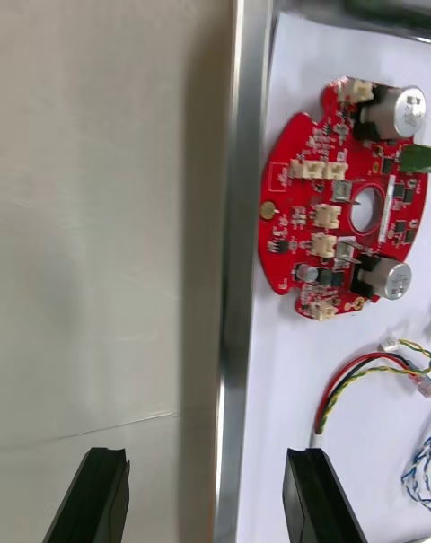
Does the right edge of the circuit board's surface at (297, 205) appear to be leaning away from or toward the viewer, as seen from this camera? Away.
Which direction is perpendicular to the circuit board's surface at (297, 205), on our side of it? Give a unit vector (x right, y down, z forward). [0.38, 0.25, -0.89]
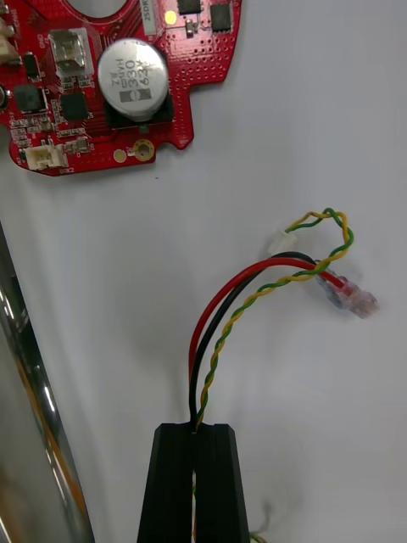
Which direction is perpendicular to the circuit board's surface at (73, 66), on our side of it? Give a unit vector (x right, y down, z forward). [0.13, 0.31, -0.94]
